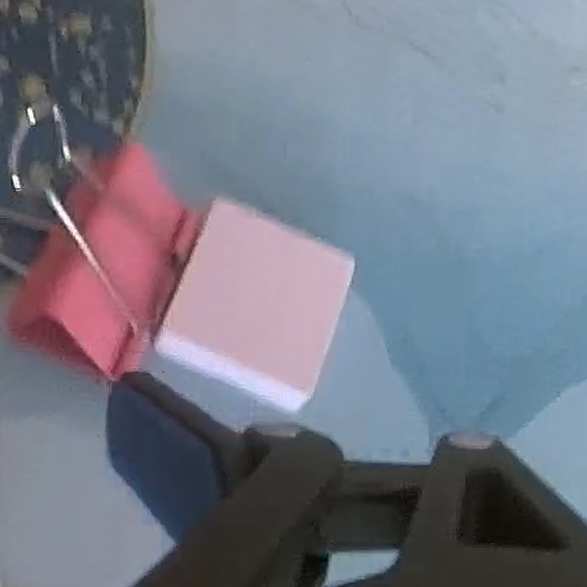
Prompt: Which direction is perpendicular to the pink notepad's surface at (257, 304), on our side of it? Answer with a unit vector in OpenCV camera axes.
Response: [0.32, -0.37, -0.87]

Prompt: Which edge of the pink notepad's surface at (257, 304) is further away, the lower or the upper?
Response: The upper edge.

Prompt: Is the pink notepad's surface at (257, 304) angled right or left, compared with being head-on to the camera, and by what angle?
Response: Right by 18°.

